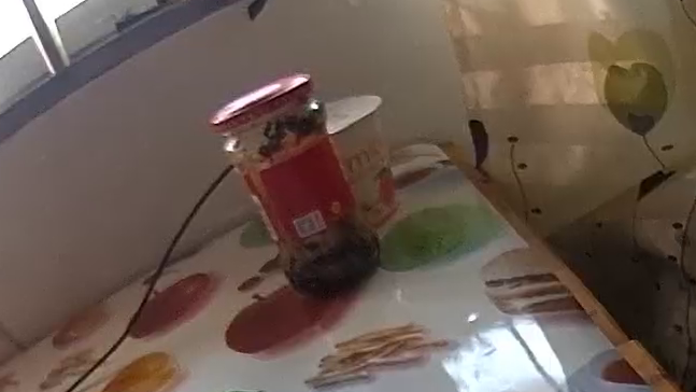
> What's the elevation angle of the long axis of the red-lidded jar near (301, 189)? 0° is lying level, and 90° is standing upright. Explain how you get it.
Ends: upper (259, 87); lower (345, 291)
Axis, lower to upper (right, down, forward): (-0.36, -0.89, -0.29)
Up: (-0.38, -0.87, -0.31)
Result: 88 degrees
